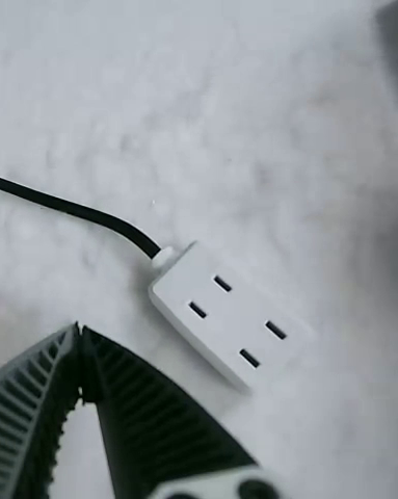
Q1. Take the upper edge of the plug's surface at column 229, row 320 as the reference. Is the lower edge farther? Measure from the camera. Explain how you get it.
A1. Normal (right, down, forward): x=0.00, y=-0.32, z=-0.95
Result: No.

